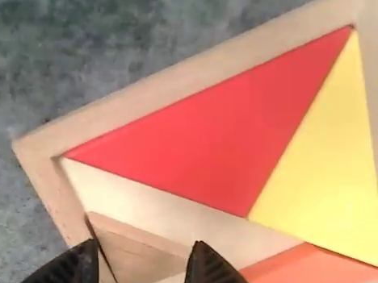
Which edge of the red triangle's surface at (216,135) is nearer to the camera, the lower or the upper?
The upper edge.
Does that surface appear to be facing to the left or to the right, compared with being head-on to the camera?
To the right.
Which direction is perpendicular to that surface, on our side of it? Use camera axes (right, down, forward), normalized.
x=0.32, y=0.25, z=-0.91
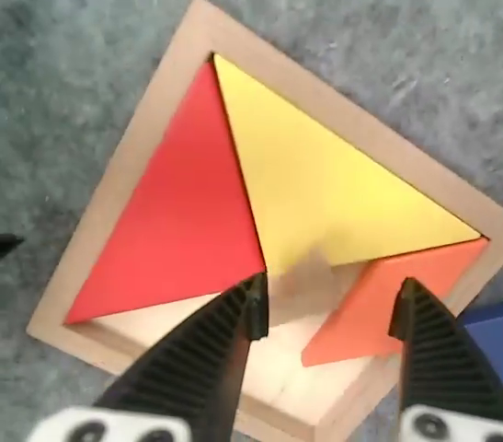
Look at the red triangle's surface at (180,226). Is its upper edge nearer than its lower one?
Yes.
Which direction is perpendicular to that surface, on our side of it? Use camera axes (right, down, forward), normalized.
x=-0.08, y=0.34, z=-0.94
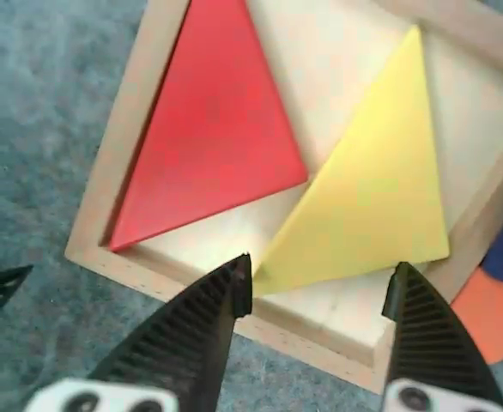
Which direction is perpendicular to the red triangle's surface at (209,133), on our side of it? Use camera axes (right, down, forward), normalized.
x=-0.14, y=0.26, z=-0.96
